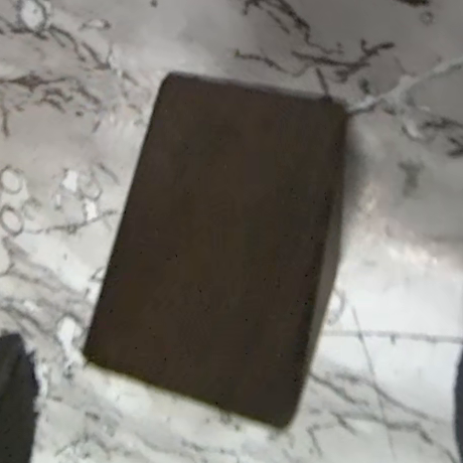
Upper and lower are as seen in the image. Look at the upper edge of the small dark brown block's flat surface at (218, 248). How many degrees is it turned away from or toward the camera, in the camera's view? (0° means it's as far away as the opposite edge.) 8° away
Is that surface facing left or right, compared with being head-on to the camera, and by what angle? 16° left
